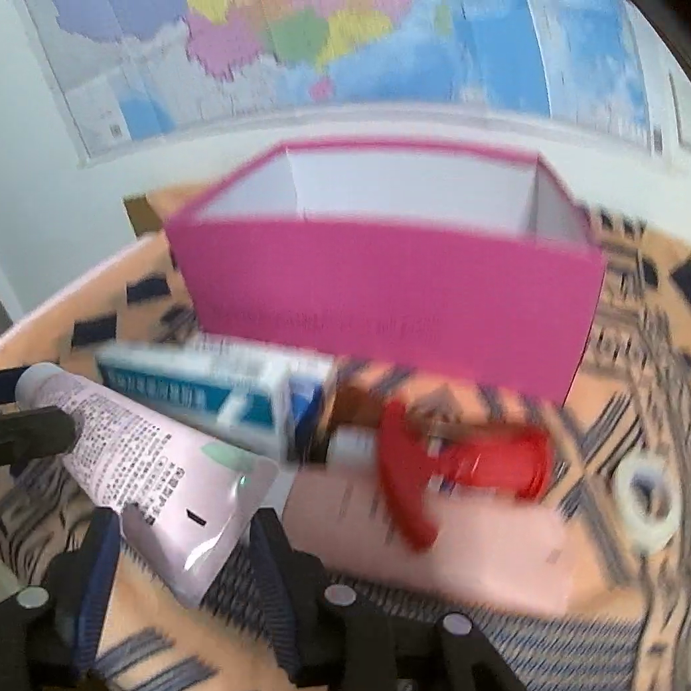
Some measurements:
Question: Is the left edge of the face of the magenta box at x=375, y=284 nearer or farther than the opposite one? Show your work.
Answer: Normal (right, down, forward): [-0.32, 0.61, -0.72]
Result: Farther

